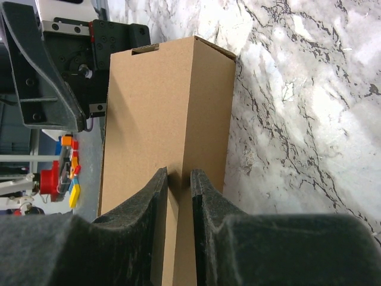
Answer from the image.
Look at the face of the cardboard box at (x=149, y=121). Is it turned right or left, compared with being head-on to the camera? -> Left.
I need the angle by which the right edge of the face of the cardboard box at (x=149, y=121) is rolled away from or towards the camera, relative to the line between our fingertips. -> 39° towards.
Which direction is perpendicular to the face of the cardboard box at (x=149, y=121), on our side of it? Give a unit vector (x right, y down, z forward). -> (-0.62, 0.01, -0.78)
